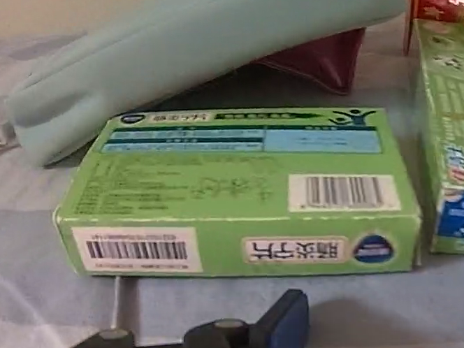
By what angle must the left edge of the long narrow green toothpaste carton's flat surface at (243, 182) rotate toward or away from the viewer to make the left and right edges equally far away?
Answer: Turn it 7° toward the viewer.
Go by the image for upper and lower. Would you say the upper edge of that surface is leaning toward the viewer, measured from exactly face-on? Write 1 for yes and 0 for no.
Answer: 0
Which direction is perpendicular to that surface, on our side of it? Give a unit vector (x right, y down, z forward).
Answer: [-0.09, -0.82, -0.56]
